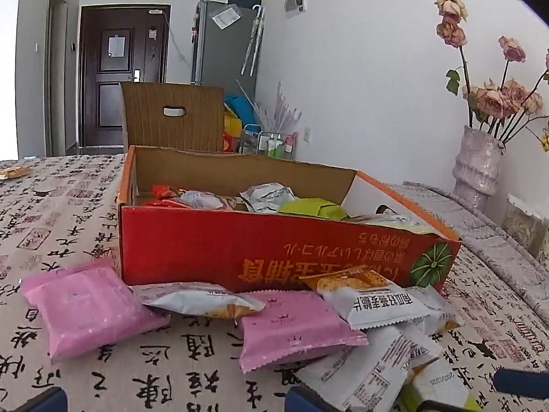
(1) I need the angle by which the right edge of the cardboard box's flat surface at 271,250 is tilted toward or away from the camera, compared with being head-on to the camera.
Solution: Away by 20°
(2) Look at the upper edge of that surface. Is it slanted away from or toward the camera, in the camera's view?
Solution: Toward
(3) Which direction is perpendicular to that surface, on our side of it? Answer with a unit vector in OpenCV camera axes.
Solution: (0.31, 0.40, -0.86)
